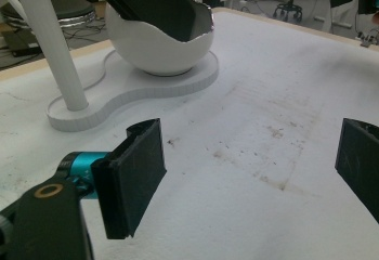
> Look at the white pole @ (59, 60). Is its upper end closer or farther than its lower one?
Closer.
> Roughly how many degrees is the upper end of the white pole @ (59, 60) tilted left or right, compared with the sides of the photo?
Left by 23°.
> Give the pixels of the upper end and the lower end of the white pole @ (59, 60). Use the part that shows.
(33, 0) and (80, 109)
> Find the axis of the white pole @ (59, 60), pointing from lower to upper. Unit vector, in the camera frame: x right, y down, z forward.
x=-0.05, y=-0.77, z=-0.64
